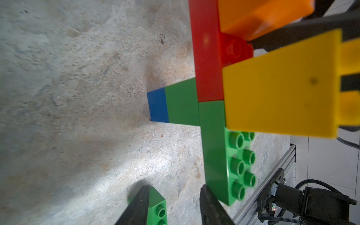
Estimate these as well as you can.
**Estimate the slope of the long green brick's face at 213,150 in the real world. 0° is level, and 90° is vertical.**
86 degrees.

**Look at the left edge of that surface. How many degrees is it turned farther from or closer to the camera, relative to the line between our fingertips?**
Farther from the camera by 49 degrees.

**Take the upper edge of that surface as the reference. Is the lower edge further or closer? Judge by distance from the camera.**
Further.

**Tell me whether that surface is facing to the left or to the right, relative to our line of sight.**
To the left.

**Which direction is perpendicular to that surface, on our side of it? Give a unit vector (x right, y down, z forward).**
[-0.73, 0.13, -0.67]

